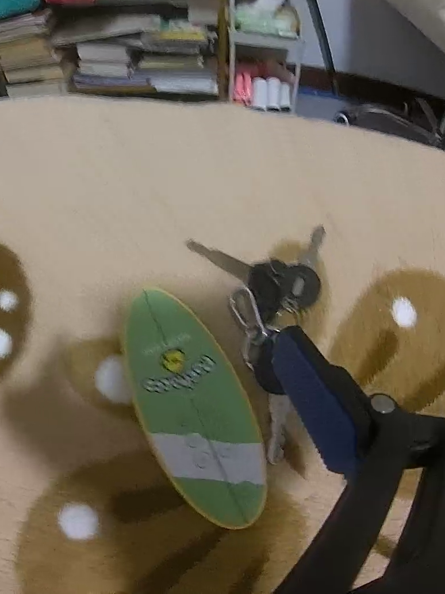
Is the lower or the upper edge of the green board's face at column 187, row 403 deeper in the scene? upper
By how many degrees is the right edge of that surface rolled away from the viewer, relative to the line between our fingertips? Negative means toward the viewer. -5
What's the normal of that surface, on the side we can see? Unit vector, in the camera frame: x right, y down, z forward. [0.13, -0.45, -0.88]
